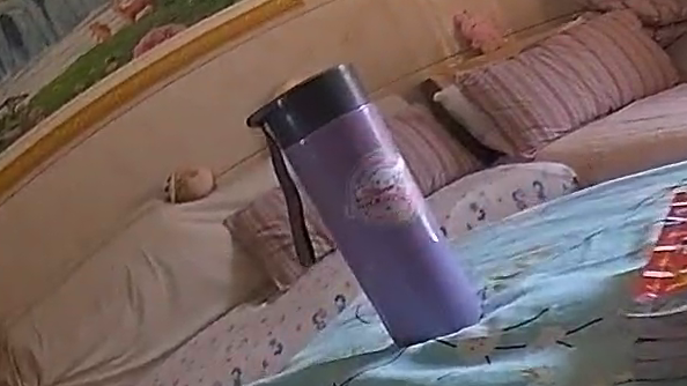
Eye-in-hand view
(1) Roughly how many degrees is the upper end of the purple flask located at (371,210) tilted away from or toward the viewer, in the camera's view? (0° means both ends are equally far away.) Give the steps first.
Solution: Ends: upper (298,82); lower (445,340)
Axis, lower to upper (right, down, forward): [-0.50, -0.87, -0.02]
Result: Toward the viewer by 4°
